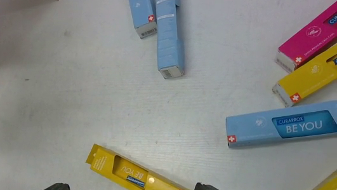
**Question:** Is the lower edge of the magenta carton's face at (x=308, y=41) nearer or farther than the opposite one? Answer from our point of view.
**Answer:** nearer

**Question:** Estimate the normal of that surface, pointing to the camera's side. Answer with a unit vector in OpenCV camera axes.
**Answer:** (-0.27, -0.39, -0.88)

